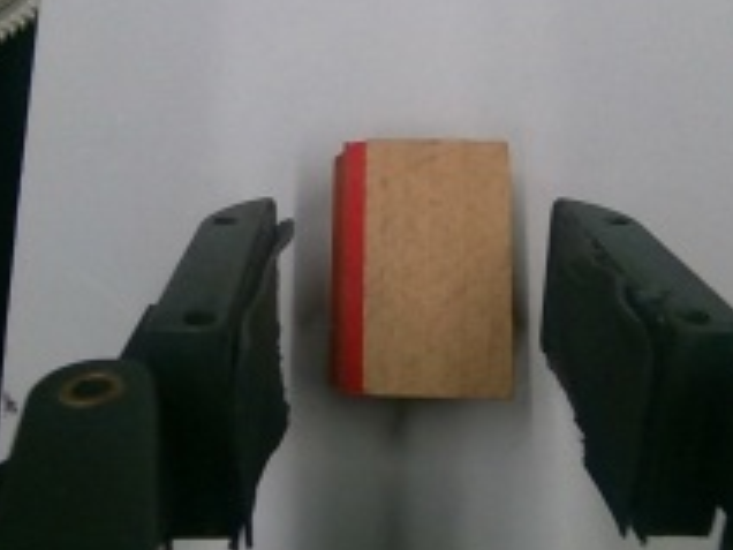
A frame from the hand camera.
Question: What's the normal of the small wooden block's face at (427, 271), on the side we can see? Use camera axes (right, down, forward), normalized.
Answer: (-0.06, -0.10, -0.99)

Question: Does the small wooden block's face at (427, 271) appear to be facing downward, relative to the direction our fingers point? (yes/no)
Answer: No.

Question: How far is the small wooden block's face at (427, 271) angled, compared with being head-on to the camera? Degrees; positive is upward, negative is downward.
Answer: 6

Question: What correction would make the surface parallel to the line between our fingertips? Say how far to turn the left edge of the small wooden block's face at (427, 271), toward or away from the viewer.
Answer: Turn it toward the viewer by 5°.

